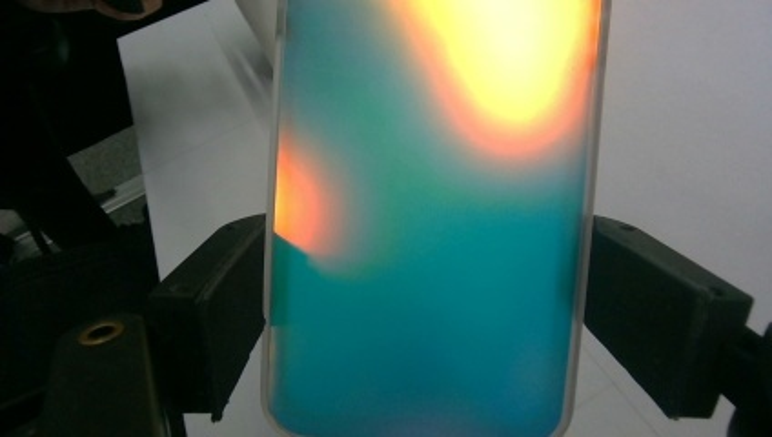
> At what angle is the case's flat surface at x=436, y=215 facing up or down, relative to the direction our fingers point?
Up by 12°
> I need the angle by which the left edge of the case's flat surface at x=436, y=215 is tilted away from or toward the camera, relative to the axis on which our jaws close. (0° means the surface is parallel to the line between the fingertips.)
Away by 1°
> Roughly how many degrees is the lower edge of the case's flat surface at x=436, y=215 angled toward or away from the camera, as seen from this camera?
Away by 5°
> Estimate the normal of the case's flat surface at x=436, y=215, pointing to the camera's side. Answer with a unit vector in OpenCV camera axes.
x=-0.01, y=0.10, z=-1.00
